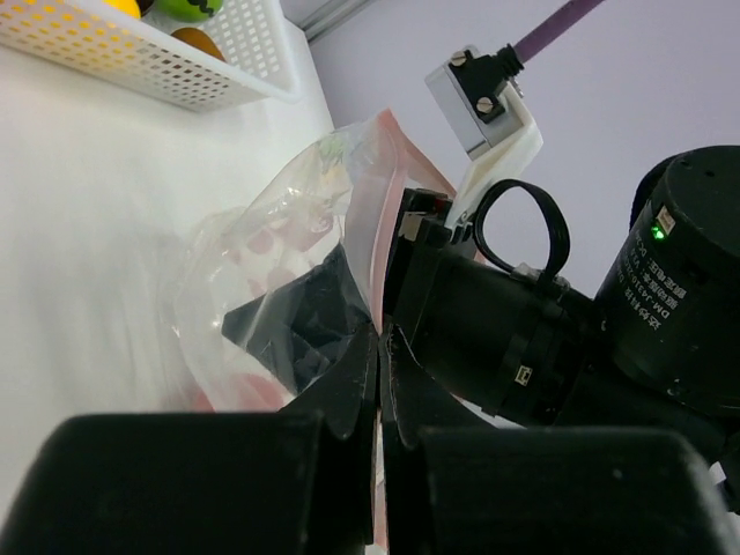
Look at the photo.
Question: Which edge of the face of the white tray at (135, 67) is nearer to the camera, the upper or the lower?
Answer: Upper.

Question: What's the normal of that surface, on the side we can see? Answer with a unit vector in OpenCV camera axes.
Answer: [0.04, 1.00, 0.04]

